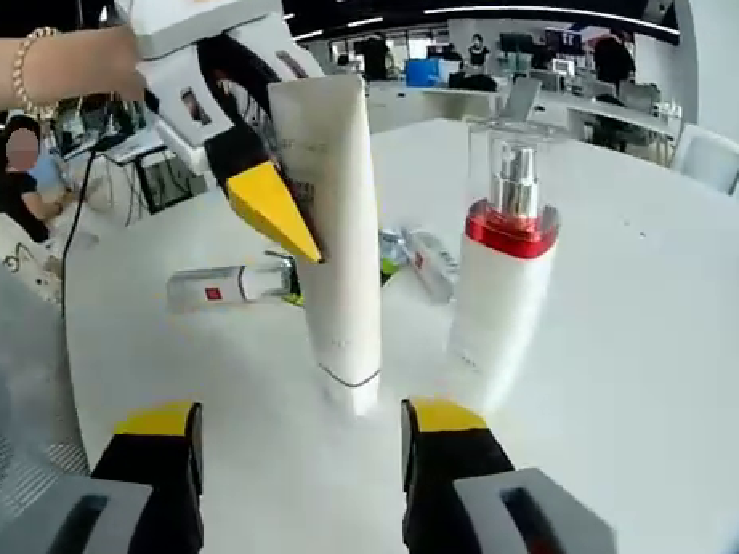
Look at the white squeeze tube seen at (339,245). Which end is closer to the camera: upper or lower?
upper
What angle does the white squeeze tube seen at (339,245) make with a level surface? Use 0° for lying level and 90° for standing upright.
87 deg
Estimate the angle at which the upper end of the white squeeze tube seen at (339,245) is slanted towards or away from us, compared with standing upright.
3 deg away
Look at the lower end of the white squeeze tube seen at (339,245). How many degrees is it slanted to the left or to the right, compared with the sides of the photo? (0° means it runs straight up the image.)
6 deg right
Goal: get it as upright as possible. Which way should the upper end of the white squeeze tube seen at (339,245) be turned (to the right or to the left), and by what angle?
turn it 1 deg left
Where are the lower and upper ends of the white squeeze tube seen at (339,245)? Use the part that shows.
(353,414) and (318,77)
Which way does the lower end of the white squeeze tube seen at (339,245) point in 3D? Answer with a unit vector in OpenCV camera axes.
x=0.04, y=0.85, z=0.52
